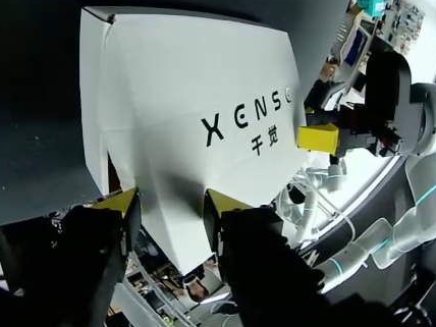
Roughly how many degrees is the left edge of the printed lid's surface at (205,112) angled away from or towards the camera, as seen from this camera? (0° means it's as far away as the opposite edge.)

Towards by 46°

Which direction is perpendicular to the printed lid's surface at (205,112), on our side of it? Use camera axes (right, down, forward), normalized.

[0.75, 0.19, -0.63]

